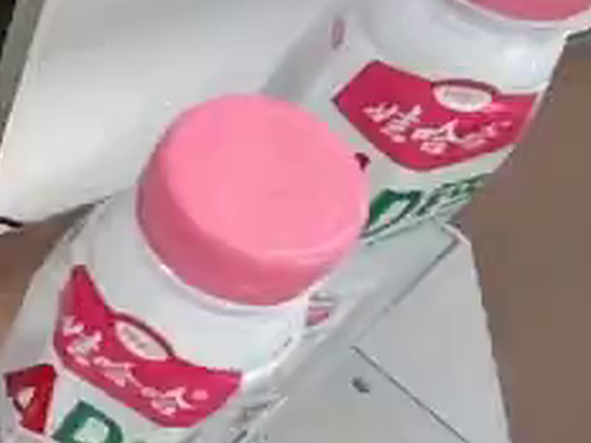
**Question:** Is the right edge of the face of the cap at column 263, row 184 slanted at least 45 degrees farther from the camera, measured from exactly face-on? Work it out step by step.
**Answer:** Normal (right, down, forward): [0.40, -0.45, -0.80]
Result: No

